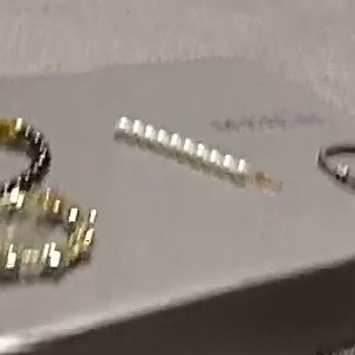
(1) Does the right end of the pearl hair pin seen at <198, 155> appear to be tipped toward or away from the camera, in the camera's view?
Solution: toward
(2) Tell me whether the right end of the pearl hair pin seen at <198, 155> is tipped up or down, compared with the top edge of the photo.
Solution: down
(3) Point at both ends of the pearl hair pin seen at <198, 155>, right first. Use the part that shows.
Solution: <279, 188> and <116, 125>
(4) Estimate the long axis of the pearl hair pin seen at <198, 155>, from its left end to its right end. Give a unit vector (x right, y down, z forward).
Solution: [0.87, 0.34, -0.36]
